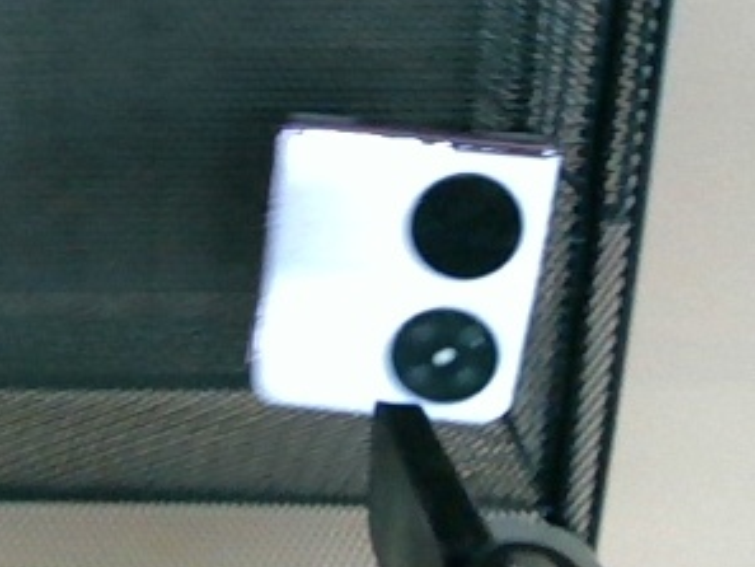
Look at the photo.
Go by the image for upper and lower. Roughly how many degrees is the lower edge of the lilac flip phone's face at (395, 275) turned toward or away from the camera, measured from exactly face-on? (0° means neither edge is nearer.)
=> away by 28°
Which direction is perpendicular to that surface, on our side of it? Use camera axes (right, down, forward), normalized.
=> [0.10, 0.47, -0.88]
